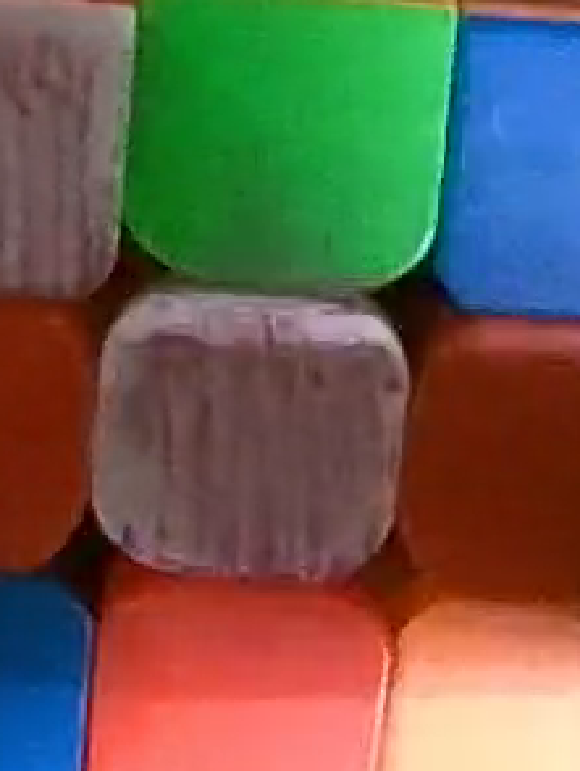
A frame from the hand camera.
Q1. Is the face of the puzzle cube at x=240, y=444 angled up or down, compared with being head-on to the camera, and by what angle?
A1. 23° down.

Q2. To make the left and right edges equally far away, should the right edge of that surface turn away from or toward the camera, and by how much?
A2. Turn it 3° toward the camera.

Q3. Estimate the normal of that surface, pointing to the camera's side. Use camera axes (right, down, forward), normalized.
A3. (0.07, 0.36, -0.93)

